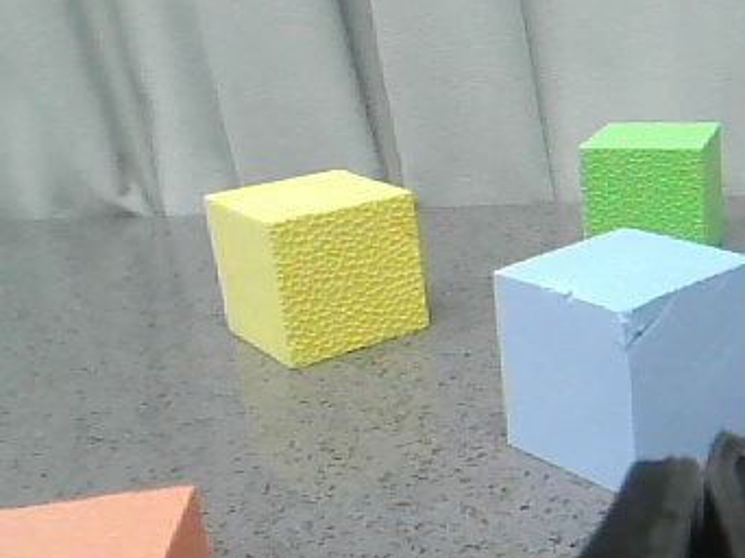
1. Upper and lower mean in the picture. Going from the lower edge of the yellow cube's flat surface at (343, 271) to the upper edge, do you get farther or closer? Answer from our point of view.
closer
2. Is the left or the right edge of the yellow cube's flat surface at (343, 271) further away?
right
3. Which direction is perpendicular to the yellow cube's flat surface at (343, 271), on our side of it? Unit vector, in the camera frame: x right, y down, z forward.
x=0.46, y=0.21, z=-0.86
